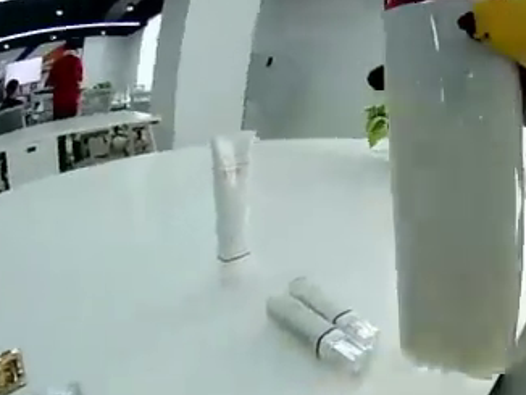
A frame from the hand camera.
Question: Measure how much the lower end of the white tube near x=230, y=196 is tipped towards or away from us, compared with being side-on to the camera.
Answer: 18° away from us

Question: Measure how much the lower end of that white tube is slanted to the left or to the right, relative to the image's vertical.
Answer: 1° to the right

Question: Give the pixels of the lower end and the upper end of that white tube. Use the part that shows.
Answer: x=232, y=261 and x=230, y=131

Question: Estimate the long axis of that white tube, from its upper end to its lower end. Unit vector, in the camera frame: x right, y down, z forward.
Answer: x=-0.01, y=0.95, z=0.30

